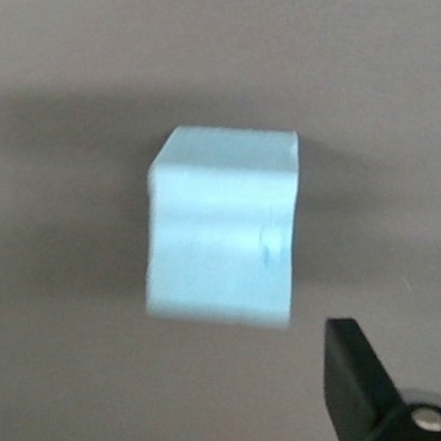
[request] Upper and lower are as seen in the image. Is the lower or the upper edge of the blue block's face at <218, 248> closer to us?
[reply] the upper edge
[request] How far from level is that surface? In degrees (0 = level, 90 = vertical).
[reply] 3°
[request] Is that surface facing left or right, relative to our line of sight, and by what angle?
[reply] 8° left
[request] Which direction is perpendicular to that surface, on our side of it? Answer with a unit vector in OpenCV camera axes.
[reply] [-0.12, 0.34, -0.93]
